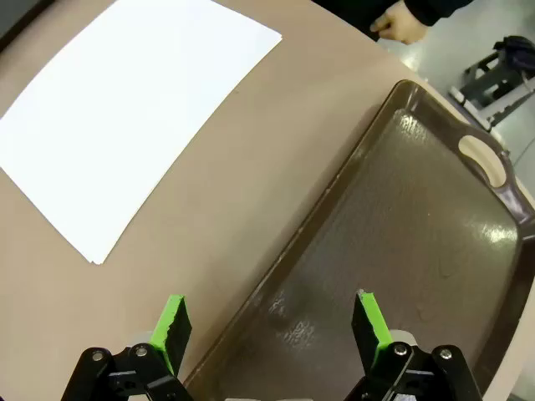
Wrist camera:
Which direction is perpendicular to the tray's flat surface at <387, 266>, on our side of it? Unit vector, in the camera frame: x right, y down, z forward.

x=0.13, y=-0.21, z=-0.97

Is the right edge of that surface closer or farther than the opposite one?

Farther

